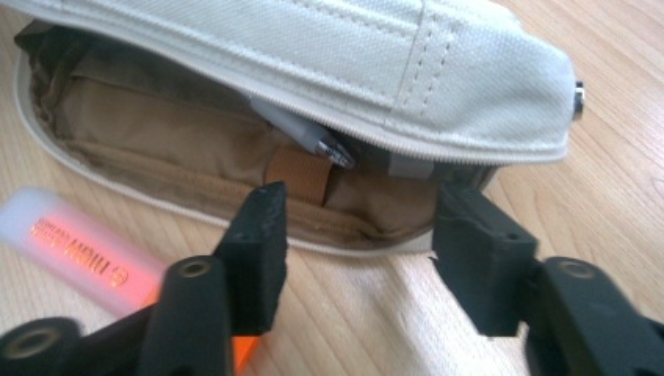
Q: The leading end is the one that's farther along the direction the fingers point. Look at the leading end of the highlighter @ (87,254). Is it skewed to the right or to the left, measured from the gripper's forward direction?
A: To the left
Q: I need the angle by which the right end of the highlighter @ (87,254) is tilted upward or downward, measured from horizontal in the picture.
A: 33 degrees downward
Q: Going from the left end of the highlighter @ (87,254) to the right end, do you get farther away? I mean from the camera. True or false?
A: False
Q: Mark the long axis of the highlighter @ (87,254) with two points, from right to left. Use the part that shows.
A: (155,299) and (4,200)
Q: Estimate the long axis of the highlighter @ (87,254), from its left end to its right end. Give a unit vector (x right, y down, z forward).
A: x=0.88, y=0.45, z=-0.18
